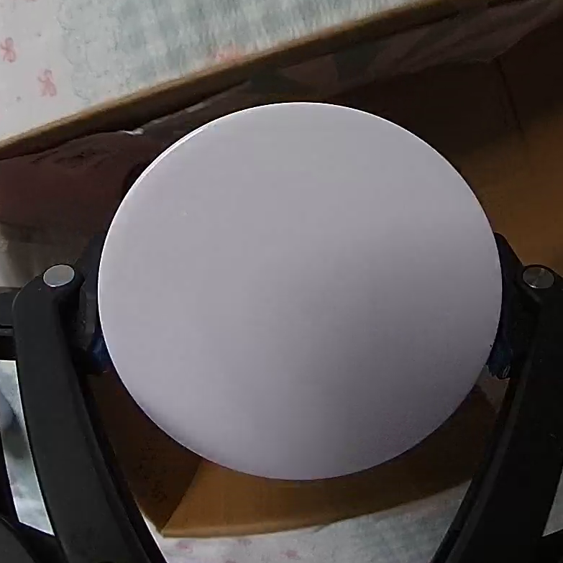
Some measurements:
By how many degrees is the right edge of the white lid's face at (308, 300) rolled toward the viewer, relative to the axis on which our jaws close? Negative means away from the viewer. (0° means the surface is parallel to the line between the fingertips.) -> -1
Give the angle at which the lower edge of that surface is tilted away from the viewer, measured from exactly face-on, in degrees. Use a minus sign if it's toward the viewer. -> 8
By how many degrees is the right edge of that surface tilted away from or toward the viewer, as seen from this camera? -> 3° away
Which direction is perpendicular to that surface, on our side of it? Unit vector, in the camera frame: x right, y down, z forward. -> (0.00, 0.09, -1.00)
